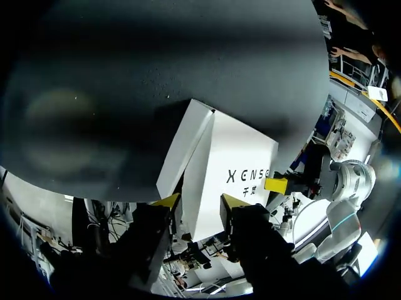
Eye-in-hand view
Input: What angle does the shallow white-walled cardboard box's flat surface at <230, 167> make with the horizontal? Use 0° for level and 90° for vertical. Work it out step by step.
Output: Normal (right, down, forward): x=0.61, y=0.14, z=-0.78
Up: x=0.46, y=0.57, z=-0.68
Result: 27°.
